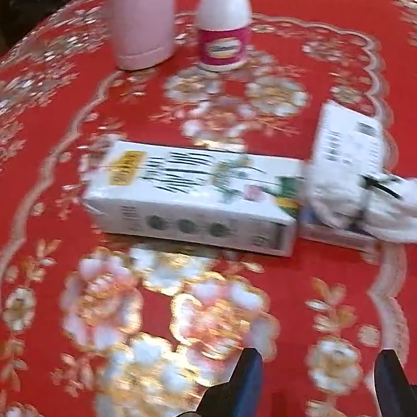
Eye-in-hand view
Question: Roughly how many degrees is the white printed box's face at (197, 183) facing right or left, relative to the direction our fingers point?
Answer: right by 13°

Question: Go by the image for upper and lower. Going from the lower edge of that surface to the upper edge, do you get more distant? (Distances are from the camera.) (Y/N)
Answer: Y

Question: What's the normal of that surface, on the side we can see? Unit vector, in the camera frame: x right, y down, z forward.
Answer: (-0.08, -0.57, -0.82)

